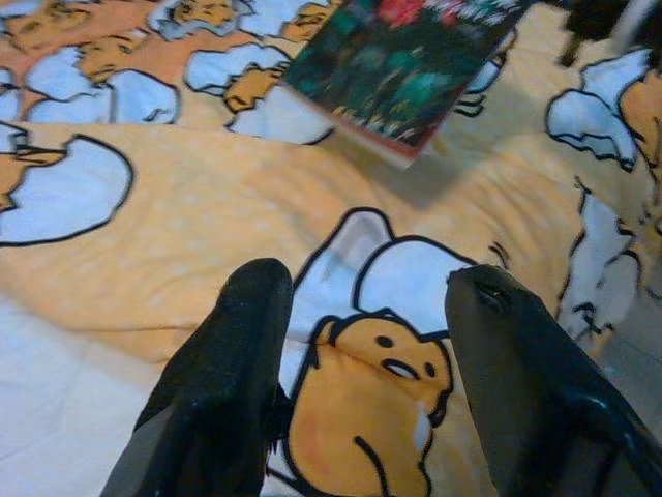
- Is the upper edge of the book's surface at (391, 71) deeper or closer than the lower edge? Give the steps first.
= Normal (right, down, forward): [-0.38, -0.33, -0.86]
Result: deeper
